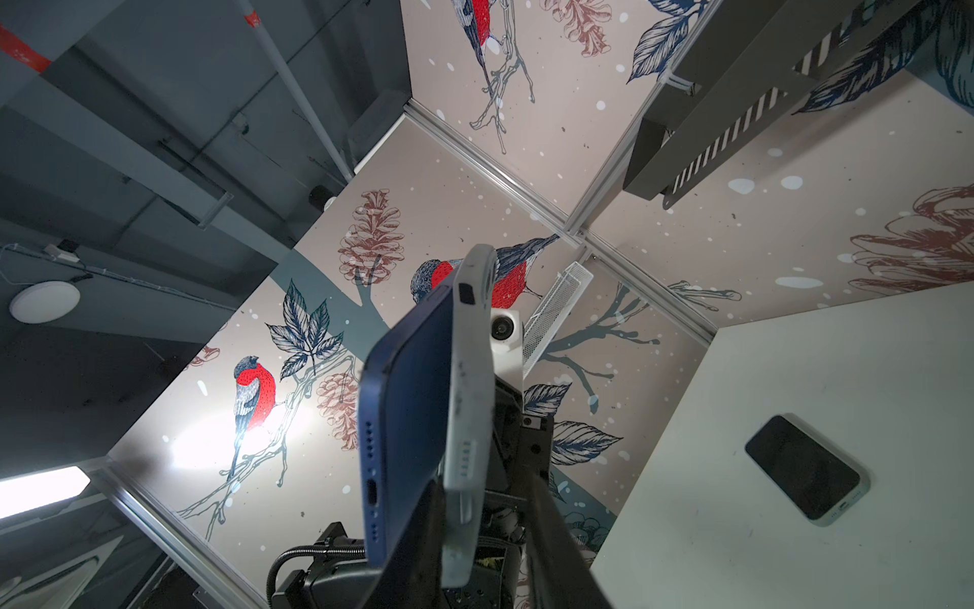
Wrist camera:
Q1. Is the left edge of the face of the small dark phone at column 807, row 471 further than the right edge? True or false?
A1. True.

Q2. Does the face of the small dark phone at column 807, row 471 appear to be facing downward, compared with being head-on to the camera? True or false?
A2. False.

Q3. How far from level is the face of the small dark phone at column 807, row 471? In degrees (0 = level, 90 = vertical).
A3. 1°.

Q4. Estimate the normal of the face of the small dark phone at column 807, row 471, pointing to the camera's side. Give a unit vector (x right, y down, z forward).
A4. [-0.80, -0.59, 0.05]

